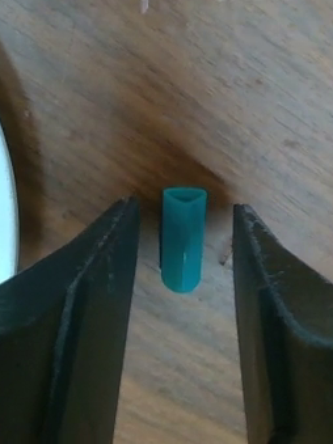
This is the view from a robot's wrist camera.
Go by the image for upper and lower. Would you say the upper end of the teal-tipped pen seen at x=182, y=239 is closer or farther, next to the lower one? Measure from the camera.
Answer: Closer.
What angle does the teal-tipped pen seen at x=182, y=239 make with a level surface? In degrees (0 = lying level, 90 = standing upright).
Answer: 2 deg.
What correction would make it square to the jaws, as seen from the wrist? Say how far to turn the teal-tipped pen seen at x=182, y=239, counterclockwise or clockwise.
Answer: Turn it 5 deg counterclockwise.
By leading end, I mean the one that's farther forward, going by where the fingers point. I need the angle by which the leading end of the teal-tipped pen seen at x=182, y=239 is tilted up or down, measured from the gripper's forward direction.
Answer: 58 deg up.
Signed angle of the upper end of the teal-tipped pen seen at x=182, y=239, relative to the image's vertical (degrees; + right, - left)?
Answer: 4
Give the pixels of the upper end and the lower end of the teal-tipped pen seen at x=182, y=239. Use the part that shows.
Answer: x=186, y=187 and x=178, y=292
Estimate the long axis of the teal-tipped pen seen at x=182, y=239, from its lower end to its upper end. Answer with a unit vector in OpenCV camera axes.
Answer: x=0.06, y=-0.90, z=-0.44
